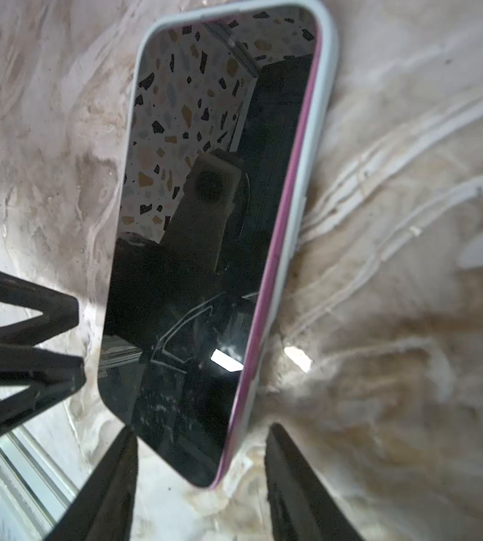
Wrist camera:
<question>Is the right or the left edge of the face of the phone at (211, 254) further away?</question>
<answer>Left.</answer>
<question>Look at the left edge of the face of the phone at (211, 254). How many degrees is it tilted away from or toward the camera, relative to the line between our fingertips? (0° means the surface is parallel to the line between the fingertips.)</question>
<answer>33 degrees away.</answer>
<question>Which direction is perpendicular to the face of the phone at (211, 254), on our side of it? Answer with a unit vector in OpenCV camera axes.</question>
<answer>x=-0.43, y=0.03, z=-0.90</answer>
